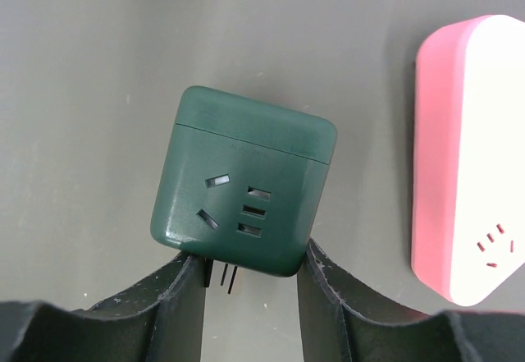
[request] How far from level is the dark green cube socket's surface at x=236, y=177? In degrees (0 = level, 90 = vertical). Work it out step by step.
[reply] Normal (right, down, forward): (0.04, -0.01, -1.00)
Up: (0.09, 0.08, -0.99)
Result: 6°.
